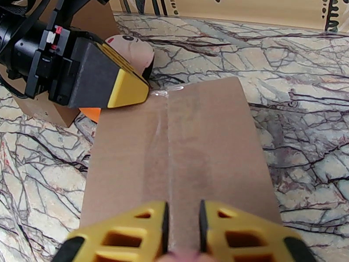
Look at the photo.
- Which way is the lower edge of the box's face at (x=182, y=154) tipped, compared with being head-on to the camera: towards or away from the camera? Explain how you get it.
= Normal (right, down, forward): [-0.15, -0.66, -0.74]
Result: towards
